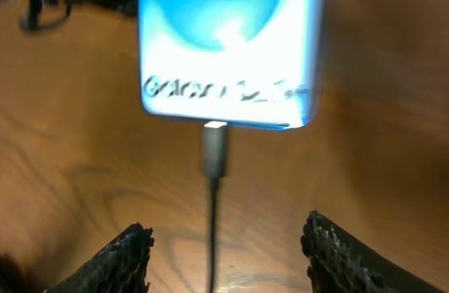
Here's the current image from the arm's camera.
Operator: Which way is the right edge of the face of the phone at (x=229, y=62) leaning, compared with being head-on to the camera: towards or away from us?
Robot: towards
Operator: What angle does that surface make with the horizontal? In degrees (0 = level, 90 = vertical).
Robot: 27°
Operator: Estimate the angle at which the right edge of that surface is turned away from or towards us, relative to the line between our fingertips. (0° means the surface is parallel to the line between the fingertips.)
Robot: towards by 22°
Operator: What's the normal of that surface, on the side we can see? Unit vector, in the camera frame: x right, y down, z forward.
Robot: (-0.35, 0.14, -0.93)
